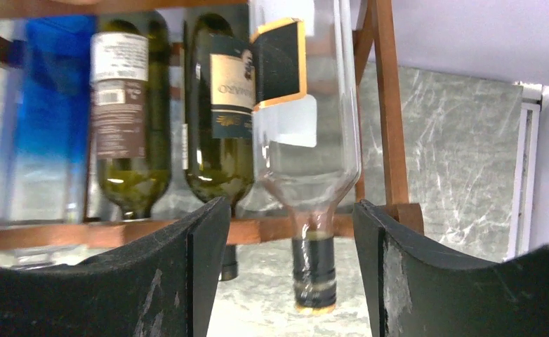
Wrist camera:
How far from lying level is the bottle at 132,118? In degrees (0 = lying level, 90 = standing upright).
10 degrees
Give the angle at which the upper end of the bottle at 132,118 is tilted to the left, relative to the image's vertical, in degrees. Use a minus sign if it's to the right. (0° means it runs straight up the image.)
4
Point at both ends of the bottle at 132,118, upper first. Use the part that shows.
126,5 and 139,220
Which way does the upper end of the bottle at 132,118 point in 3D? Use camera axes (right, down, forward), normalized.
(-0.05, -1.00, -0.03)
